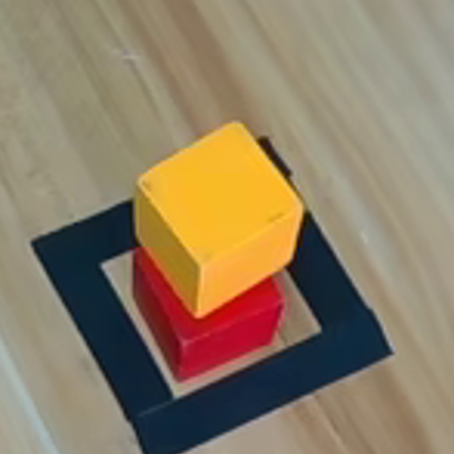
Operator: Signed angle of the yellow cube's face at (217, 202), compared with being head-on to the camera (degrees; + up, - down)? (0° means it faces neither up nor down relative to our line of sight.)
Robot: 30
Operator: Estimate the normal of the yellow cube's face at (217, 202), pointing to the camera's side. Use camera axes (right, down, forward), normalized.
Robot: [0.03, -0.49, -0.87]
